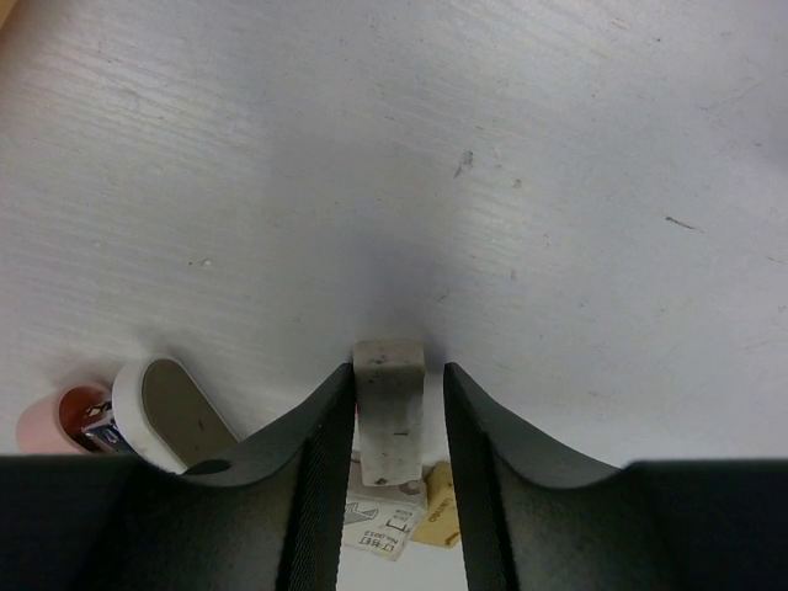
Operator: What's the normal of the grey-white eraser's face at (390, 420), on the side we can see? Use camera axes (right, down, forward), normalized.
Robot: [0.13, 0.48, -0.87]
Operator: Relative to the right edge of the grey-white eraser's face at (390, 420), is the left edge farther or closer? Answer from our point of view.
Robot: closer
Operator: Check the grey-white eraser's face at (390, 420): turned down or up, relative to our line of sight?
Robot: down
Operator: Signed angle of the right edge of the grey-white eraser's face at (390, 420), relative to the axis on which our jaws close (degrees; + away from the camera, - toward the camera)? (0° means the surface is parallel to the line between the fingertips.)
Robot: 8
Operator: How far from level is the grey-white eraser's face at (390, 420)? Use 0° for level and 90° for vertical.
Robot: 5 degrees
